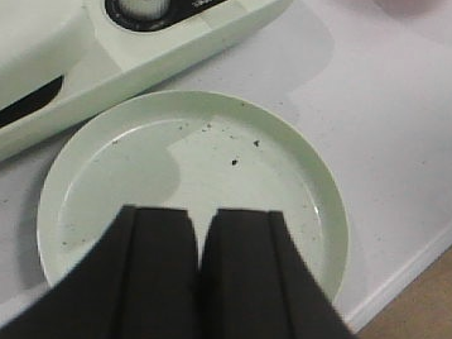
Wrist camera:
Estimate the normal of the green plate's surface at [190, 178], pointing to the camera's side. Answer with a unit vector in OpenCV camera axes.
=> [0.15, -0.50, -0.85]
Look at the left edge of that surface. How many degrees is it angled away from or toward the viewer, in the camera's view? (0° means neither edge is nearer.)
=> 7° toward the viewer
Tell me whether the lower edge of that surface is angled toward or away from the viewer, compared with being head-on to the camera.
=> toward the viewer
